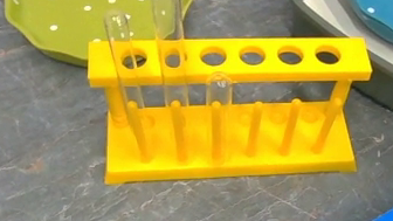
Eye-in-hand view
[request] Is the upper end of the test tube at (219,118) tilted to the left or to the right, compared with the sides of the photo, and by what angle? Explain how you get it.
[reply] Ends: upper (220,73); lower (218,161)
Result: right by 1 deg
